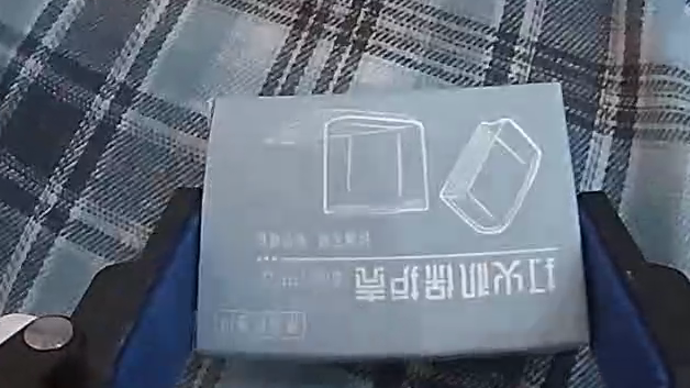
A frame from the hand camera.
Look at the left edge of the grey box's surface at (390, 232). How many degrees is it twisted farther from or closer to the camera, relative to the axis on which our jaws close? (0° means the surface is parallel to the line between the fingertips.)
2° farther.
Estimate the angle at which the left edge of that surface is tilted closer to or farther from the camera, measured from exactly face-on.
2° farther.
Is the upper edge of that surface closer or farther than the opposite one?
Farther.
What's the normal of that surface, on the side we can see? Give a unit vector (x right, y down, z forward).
[-0.09, -0.28, -0.95]
